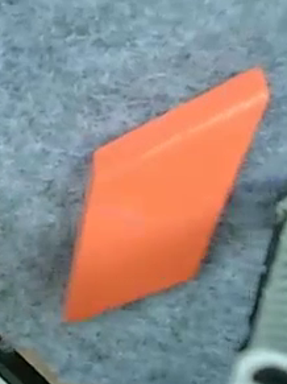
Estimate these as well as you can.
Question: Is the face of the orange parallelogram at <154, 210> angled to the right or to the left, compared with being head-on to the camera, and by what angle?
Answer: to the right by 2 deg

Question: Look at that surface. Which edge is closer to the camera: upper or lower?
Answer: the upper edge

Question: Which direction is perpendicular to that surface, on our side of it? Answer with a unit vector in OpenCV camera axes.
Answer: [0.01, 0.67, -0.75]

